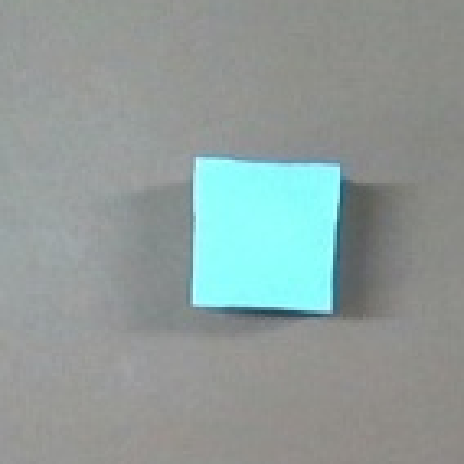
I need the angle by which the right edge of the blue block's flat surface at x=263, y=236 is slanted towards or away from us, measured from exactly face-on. towards by 1°
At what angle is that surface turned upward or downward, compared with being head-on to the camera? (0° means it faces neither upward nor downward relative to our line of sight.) up by 2°
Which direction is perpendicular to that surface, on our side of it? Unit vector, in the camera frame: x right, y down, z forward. [-0.04, -0.03, -1.00]
